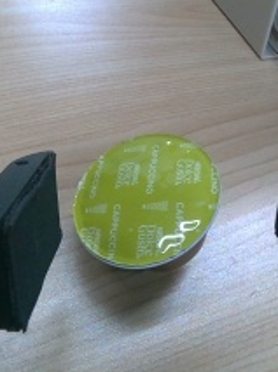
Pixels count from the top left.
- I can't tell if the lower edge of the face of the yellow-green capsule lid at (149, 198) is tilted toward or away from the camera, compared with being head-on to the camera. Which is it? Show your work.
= Normal (right, down, forward): [-0.12, -0.53, -0.84]
Result: toward the camera
